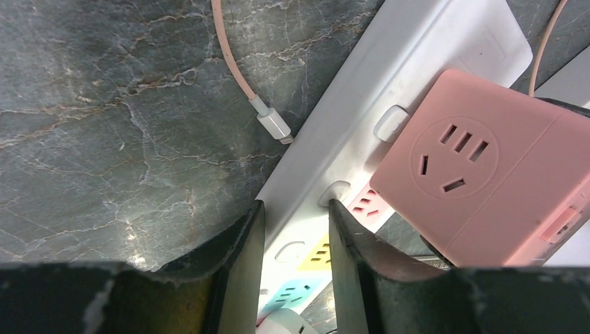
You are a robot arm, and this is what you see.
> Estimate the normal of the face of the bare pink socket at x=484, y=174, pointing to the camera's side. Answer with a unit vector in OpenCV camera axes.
[-0.76, -0.19, -0.62]
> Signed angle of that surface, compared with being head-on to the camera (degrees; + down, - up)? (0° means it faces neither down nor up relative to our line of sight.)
-10
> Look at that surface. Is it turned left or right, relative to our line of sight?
Left.
